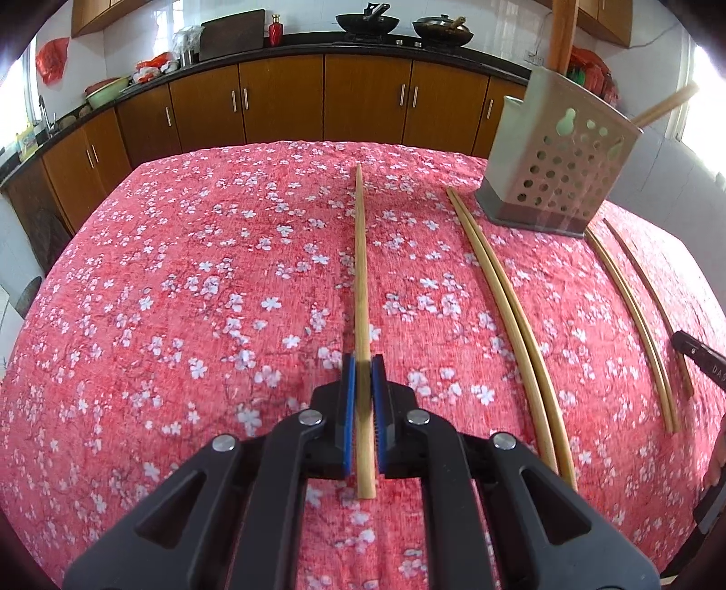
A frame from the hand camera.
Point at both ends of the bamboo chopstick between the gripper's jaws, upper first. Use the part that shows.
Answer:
<358, 163> and <365, 499>
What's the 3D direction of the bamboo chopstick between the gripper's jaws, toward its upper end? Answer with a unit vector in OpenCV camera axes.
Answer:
(-0.02, -0.77, 0.64)
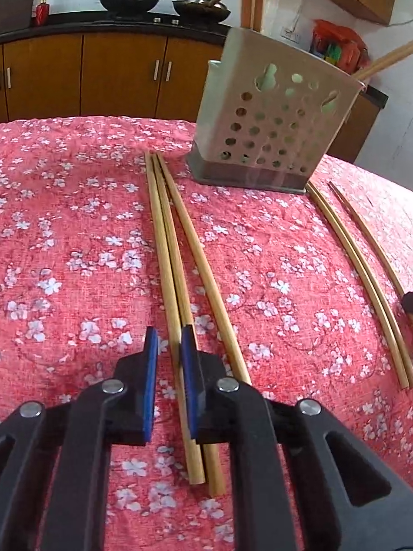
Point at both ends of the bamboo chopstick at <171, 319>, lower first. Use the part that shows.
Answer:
<195, 484> and <148, 151>
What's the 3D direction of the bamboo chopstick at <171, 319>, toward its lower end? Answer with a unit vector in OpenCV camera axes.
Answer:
(0.20, 0.81, -0.56)
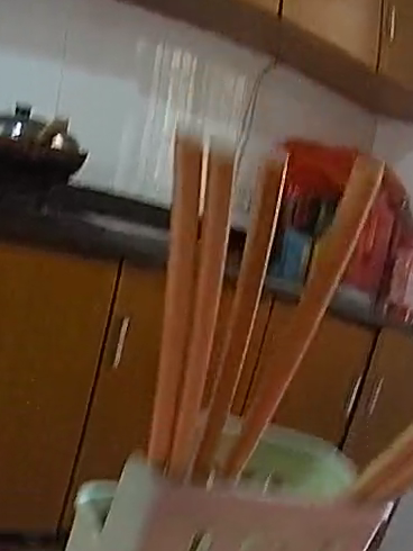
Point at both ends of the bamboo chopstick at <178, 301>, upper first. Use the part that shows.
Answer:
<187, 135> and <157, 467>
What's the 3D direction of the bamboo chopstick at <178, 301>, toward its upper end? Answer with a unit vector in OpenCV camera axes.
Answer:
(0.13, -0.83, -0.54)
